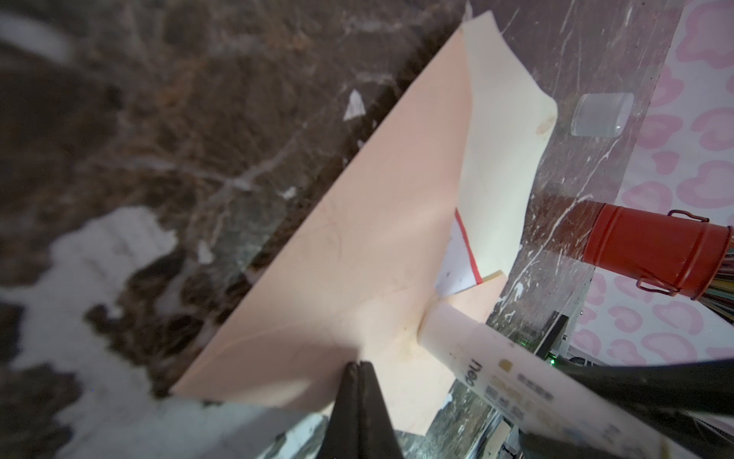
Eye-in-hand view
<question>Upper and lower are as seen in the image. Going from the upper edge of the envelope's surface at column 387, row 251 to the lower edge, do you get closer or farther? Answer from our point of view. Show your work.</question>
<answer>Normal (right, down, forward): x=0.65, y=0.30, z=-0.70
Result: farther</answer>
